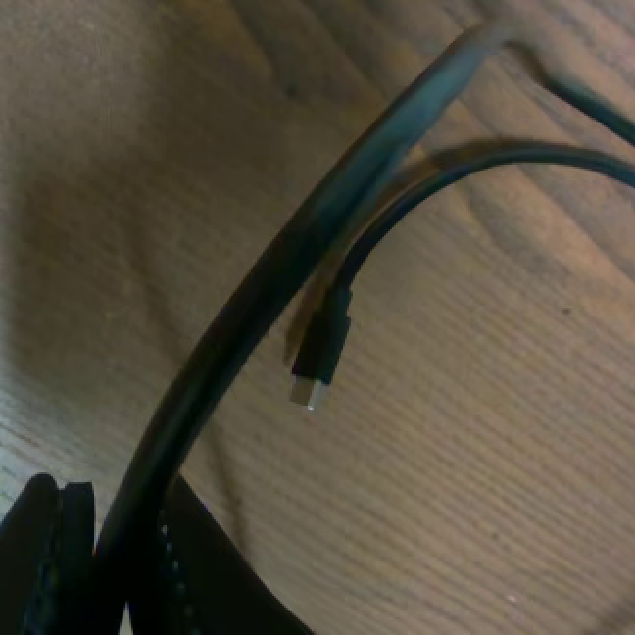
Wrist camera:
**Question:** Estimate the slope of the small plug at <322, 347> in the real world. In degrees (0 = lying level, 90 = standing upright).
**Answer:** 2 degrees.

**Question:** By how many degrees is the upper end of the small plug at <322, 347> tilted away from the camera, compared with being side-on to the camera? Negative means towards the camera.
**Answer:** -4

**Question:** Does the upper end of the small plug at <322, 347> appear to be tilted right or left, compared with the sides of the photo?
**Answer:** Right.

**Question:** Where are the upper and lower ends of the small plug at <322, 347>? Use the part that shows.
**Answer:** <341, 287> and <302, 407>

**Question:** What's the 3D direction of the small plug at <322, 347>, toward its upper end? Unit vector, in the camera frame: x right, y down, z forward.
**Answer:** (0.30, -0.95, -0.04)

